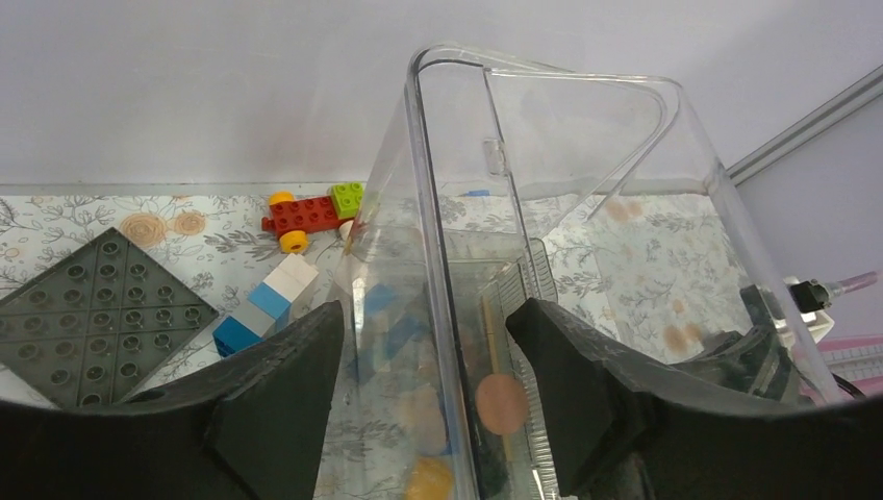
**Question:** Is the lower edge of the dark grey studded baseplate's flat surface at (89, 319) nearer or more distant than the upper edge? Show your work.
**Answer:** Normal (right, down, forward): (0.37, -0.43, -0.82)
Result: nearer

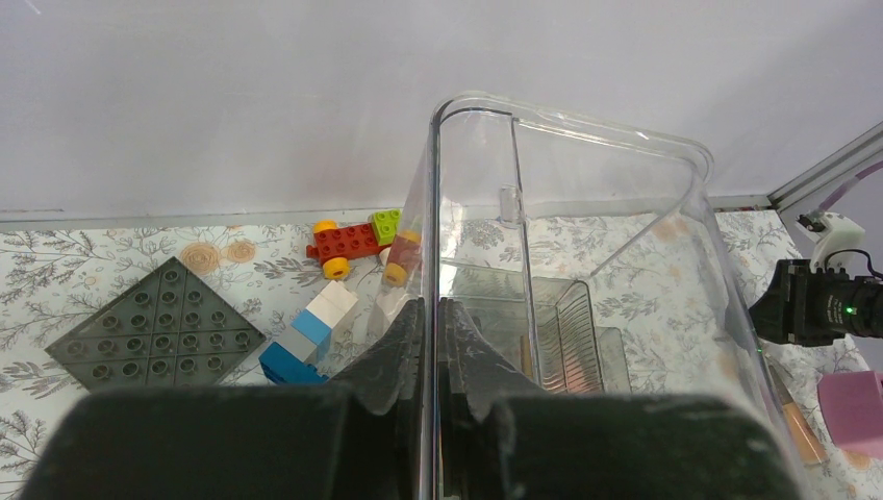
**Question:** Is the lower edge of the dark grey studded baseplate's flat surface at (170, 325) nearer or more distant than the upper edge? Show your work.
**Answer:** Normal (right, down, forward): (0.24, -0.47, -0.85)
Result: nearer

